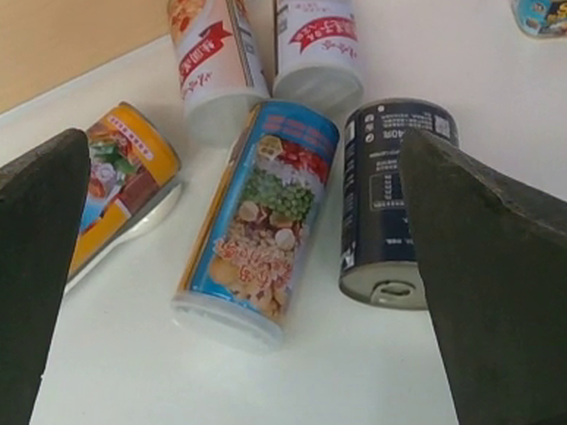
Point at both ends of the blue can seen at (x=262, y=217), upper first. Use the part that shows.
(x=299, y=104) and (x=221, y=339)
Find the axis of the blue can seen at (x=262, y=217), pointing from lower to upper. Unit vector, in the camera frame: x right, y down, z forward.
[0.28, -0.88, 0.38]
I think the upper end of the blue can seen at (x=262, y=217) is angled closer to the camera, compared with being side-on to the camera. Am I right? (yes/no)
no
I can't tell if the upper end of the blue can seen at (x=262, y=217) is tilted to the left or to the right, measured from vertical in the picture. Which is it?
right
